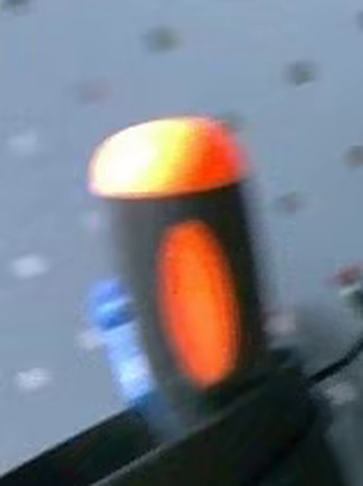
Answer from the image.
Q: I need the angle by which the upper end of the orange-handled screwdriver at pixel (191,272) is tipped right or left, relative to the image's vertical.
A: 9 deg left
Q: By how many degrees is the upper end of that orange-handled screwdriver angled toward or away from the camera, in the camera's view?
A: 11 deg toward
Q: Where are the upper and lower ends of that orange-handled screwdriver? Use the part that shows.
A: (166,119) and (216,423)
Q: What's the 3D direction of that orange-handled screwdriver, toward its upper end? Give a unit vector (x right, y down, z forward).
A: x=-0.14, y=-0.98, z=-0.15
